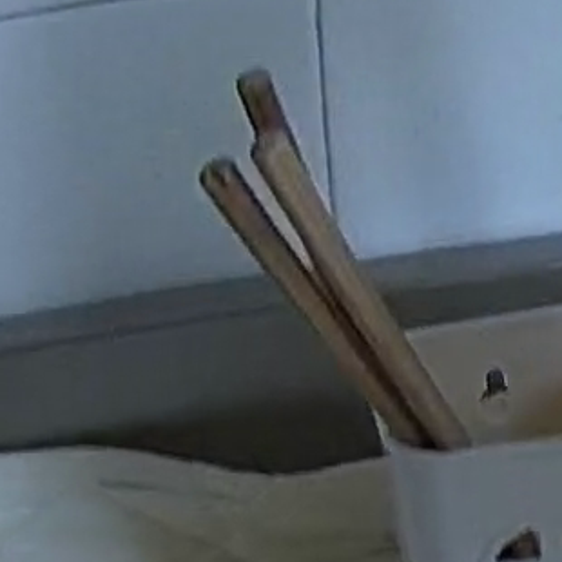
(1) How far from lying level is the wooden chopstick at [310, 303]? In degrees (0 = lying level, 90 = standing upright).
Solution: 63 degrees
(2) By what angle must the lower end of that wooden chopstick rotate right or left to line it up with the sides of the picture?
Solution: turn it left by 36 degrees
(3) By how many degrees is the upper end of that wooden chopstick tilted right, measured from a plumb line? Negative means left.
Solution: -23
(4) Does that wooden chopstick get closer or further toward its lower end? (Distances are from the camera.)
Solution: further
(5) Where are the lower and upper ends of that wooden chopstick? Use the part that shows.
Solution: [416, 444] and [210, 160]
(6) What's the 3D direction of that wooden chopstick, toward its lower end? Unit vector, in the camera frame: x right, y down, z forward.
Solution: (0.48, 0.63, 0.61)
